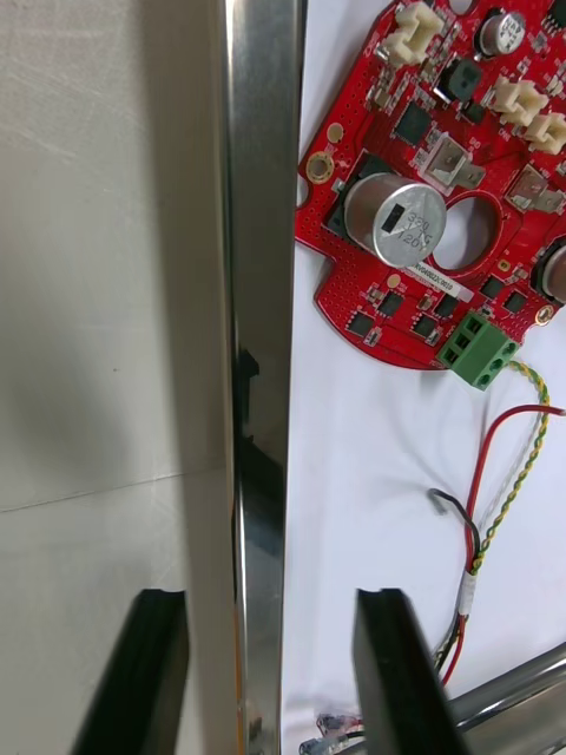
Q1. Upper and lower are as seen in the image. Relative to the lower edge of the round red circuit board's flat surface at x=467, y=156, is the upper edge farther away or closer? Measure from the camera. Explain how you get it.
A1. Normal (right, down, forward): (0.24, 0.50, -0.84)
Result: closer

